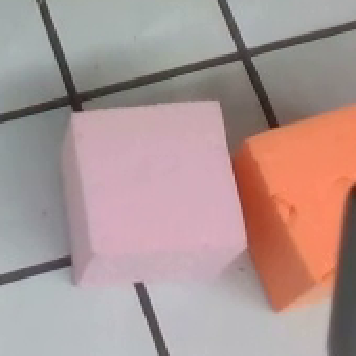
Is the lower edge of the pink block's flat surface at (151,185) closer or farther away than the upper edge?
Closer
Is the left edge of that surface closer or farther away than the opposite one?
Closer
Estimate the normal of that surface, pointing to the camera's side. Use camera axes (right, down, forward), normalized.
x=0.20, y=-0.28, z=-0.94
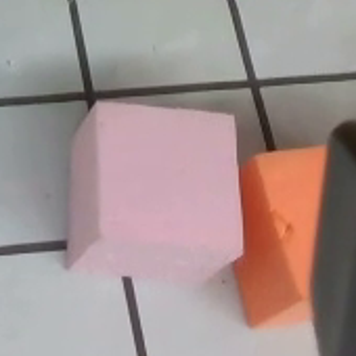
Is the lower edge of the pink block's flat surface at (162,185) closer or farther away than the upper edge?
Closer
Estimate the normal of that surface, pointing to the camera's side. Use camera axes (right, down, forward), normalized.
x=0.31, y=-0.29, z=-0.90
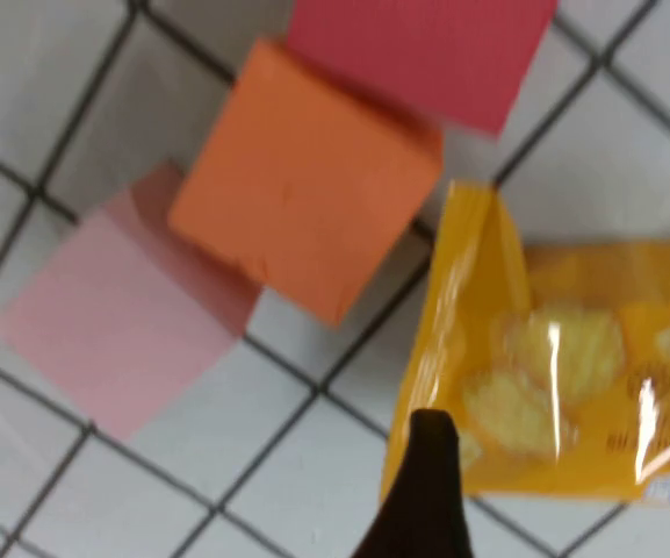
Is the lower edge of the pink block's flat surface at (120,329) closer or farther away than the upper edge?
Farther away
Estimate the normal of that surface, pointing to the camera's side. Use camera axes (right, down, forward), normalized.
x=-0.11, y=0.34, z=-0.93
